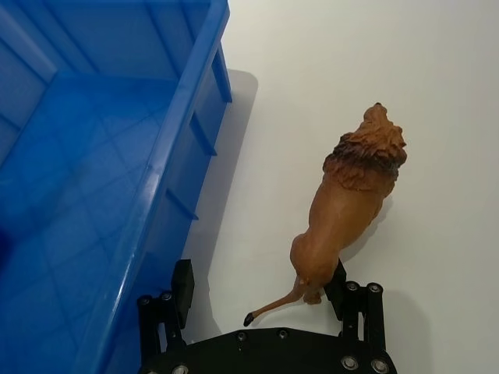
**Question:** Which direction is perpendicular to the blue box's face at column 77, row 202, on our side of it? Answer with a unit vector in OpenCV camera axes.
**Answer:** x=-0.10, y=-0.38, z=-0.92

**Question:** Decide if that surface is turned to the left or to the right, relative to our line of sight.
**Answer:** to the left

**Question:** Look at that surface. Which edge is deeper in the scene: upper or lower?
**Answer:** the upper edge

